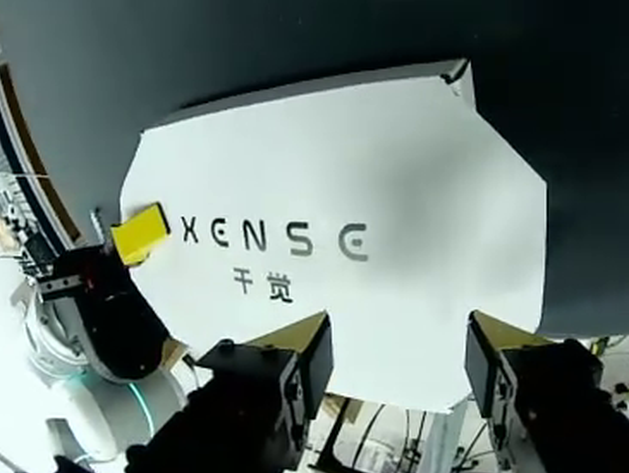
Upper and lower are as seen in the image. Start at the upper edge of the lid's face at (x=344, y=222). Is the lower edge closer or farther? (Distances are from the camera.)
farther
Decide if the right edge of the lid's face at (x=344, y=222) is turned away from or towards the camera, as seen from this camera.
towards the camera
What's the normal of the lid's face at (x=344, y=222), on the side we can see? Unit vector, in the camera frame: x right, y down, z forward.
x=-0.48, y=0.35, z=-0.80
